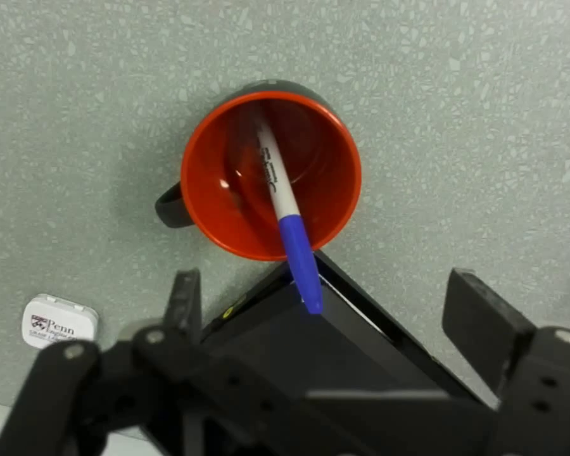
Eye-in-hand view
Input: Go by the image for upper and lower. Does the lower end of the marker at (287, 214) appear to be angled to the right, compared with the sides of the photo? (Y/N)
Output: Y
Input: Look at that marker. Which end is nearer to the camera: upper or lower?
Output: Lower.
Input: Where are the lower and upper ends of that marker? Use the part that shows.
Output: (316, 314) and (259, 115)
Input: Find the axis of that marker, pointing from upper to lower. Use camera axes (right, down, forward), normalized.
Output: [0.24, 0.87, -0.43]
